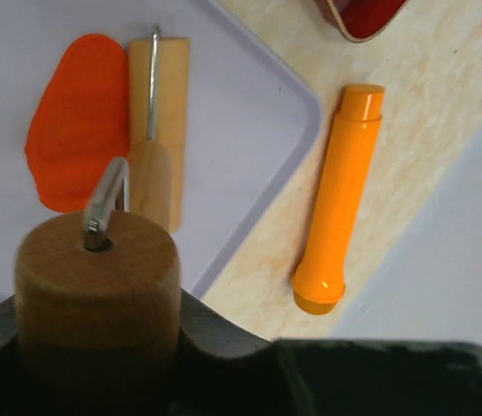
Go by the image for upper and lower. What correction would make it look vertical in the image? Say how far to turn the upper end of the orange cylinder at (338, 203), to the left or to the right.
turn it 13 deg left
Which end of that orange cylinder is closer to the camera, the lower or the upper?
upper
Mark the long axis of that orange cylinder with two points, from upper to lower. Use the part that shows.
(365, 84) and (311, 313)
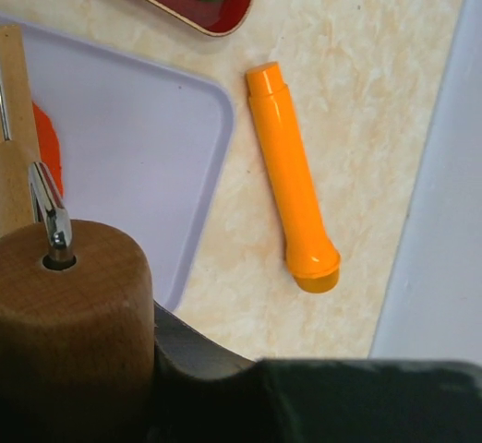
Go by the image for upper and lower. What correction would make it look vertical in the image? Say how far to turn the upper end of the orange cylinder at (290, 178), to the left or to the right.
turn it 14 deg right
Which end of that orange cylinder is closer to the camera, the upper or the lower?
upper
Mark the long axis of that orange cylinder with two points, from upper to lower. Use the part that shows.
(262, 65) and (318, 292)
